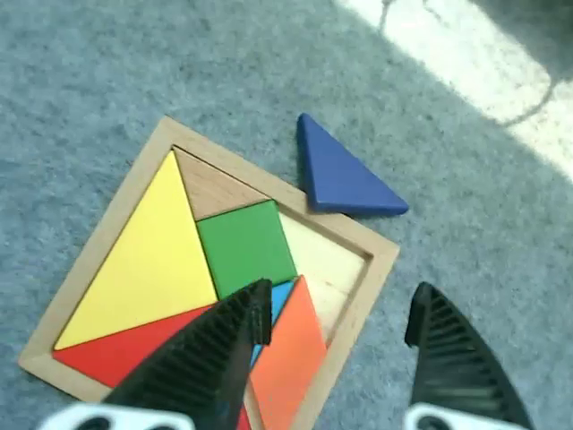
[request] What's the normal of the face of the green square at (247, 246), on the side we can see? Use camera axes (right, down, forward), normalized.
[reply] [0.07, -0.10, -0.99]
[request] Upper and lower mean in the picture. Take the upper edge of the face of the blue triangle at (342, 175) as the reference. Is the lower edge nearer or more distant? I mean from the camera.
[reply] Nearer.
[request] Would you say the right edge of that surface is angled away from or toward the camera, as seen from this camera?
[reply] Away.
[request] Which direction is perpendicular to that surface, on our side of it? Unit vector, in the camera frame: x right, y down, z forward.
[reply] [0.28, -0.43, -0.86]
